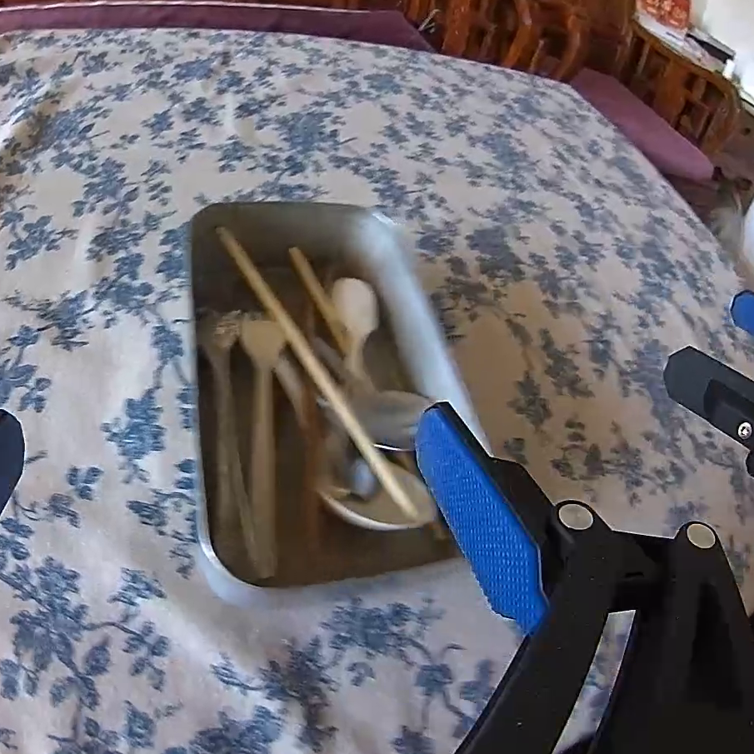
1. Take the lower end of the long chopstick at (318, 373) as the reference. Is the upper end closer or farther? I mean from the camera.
Farther
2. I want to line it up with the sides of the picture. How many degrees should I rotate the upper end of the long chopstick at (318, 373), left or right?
Turn it right by 34°
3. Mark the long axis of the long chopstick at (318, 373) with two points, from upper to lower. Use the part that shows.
(220, 226) and (414, 520)
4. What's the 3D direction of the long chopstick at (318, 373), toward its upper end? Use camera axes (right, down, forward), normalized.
x=-0.56, y=-0.78, z=0.28
